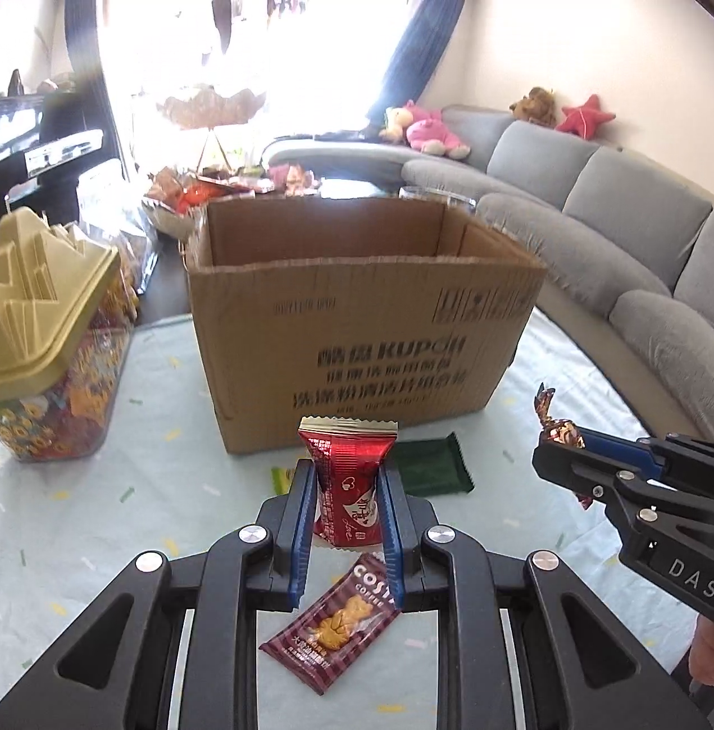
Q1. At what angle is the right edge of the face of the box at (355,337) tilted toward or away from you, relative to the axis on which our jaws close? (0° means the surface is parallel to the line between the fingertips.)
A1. 15° away.

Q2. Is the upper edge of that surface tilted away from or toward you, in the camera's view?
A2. Toward.

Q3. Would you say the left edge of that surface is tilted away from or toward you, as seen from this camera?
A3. Toward.

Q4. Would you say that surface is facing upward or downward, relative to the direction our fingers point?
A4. Down.

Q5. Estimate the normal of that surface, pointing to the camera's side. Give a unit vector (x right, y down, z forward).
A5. x=0.29, y=0.66, z=-0.69

